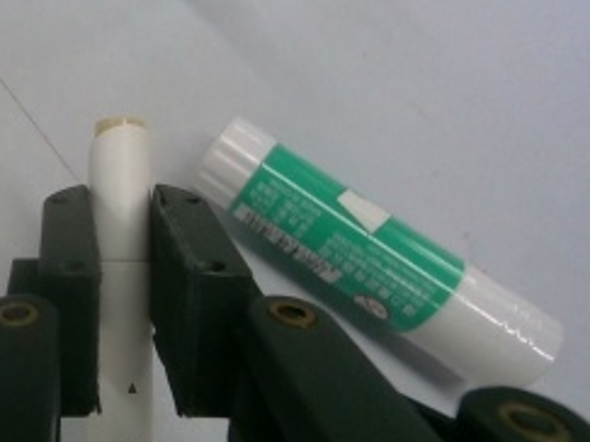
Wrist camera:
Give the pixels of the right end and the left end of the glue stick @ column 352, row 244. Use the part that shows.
column 539, row 373 and column 211, row 146
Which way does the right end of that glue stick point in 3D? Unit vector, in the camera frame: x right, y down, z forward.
x=0.79, y=0.60, z=0.10
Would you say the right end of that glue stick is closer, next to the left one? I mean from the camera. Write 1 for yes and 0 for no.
0
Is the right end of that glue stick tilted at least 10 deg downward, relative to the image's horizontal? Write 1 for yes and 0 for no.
1
